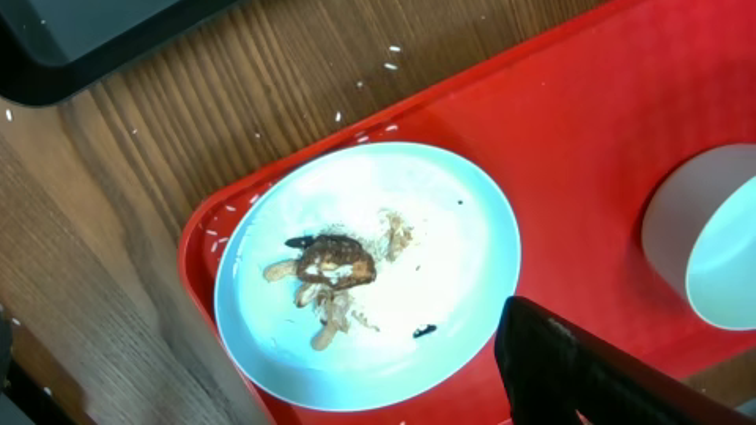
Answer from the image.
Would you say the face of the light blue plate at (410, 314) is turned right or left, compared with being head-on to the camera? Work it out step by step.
Normal (right, down, forward): (0.31, 0.45, -0.84)
Result: Right
